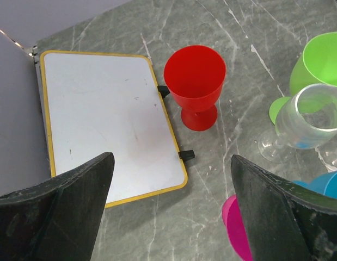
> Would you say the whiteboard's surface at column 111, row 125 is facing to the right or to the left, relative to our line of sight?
right
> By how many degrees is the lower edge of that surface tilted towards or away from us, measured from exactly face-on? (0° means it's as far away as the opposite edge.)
28° towards
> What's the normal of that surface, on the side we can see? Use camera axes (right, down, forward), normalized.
(0.36, -0.44, -0.82)
